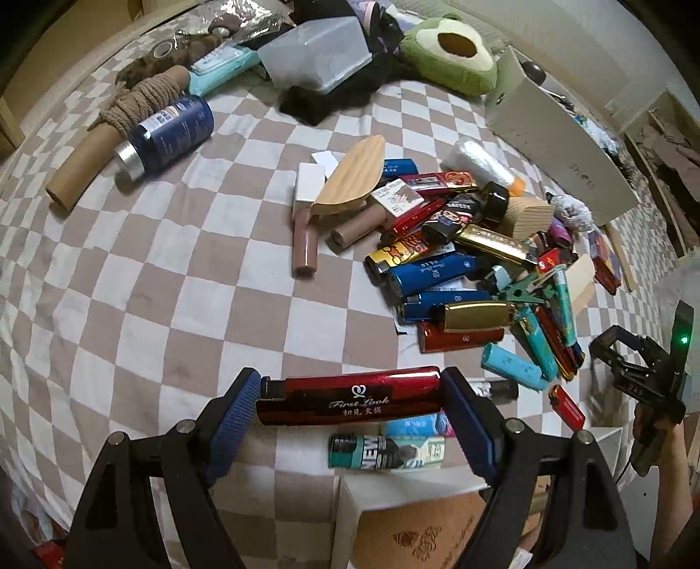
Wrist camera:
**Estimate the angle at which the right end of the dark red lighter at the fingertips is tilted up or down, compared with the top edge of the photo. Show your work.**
Ends: right (441, 388); left (256, 402)
Result: 5° up

